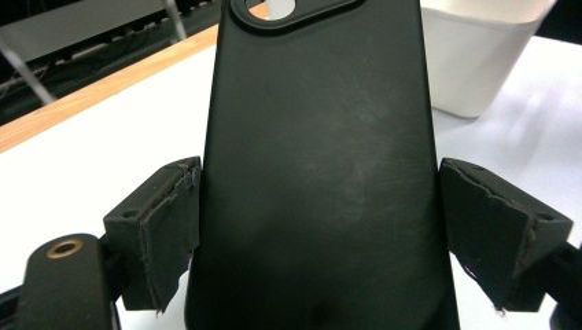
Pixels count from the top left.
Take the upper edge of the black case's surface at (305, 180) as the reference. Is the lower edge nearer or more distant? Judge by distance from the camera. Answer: Nearer.
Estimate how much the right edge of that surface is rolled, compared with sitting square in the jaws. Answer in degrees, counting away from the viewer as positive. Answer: 1
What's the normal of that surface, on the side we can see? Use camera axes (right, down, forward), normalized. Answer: x=0.02, y=-0.24, z=-0.97
